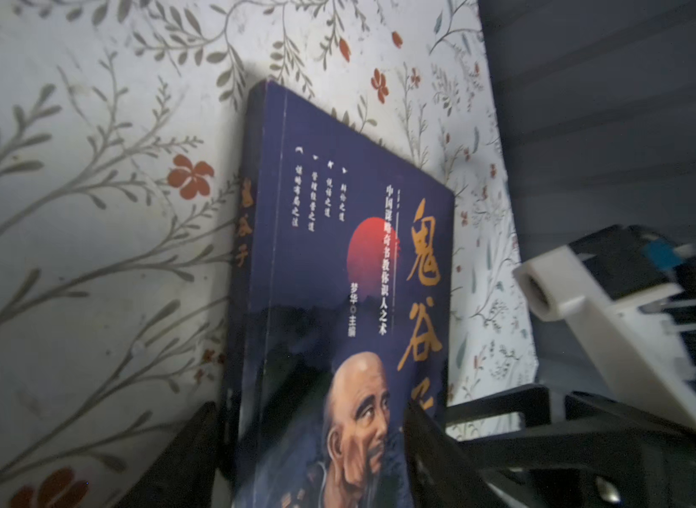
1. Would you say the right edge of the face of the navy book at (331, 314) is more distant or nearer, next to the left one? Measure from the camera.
more distant
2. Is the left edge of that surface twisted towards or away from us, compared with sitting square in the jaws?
towards us
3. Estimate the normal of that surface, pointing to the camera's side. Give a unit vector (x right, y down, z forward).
(0.73, -0.03, -0.68)
